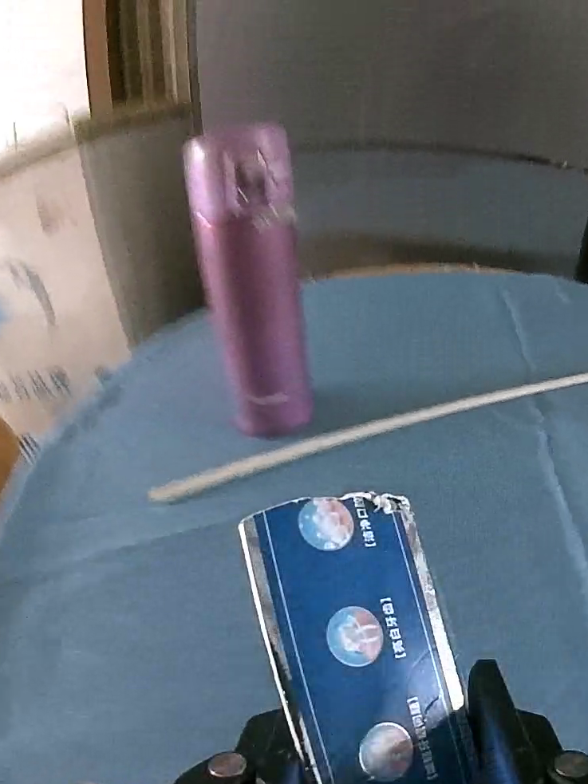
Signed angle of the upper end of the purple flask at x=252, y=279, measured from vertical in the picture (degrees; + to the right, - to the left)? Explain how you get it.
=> Ends: upper x=231, y=127; lower x=281, y=434
Result: -9
